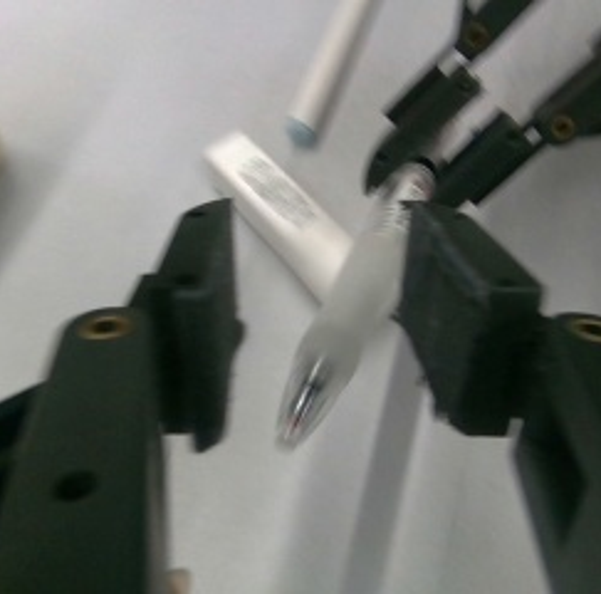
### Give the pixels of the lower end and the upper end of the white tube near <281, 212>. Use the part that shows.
<343, 283> and <217, 139>

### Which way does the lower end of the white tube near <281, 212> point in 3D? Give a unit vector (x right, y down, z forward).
x=0.60, y=0.72, z=-0.35

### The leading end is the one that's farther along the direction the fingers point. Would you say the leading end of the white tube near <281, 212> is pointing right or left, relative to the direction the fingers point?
left

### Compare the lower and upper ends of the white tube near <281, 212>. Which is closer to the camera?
lower

